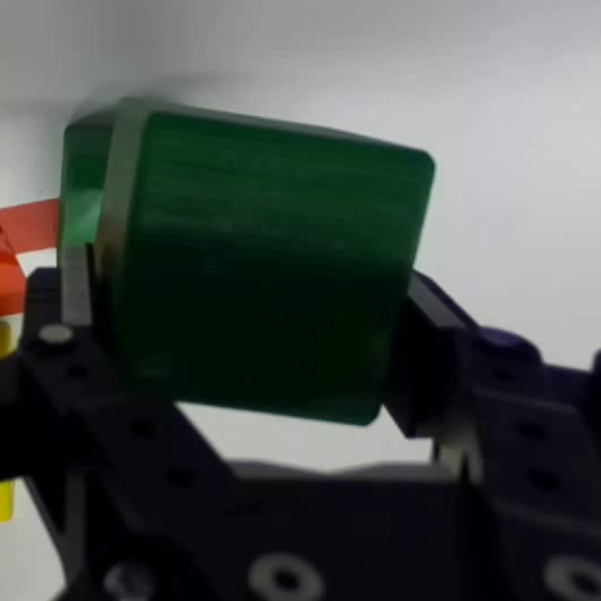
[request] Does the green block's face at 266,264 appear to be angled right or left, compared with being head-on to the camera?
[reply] right
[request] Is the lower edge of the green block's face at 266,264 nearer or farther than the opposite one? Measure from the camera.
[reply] farther
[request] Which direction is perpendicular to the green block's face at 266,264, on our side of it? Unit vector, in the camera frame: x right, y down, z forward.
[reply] x=0.24, y=0.30, z=-0.92
